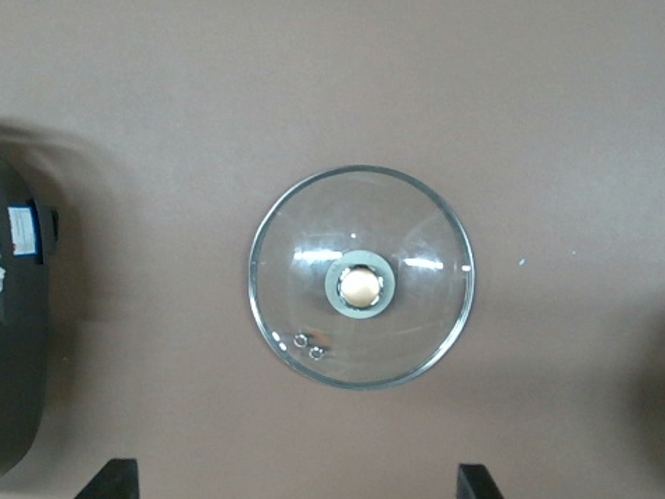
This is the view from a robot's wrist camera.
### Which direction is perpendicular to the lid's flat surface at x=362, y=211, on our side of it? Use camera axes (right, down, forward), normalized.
[-0.02, 0.04, -1.00]

